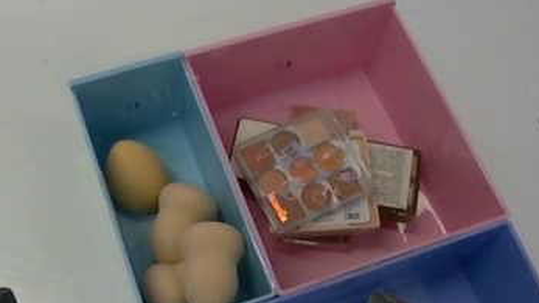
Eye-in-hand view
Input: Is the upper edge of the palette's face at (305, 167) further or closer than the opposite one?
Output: further
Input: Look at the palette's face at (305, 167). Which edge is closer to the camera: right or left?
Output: left
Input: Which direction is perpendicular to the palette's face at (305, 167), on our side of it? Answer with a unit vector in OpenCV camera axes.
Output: [0.09, -0.46, -0.88]
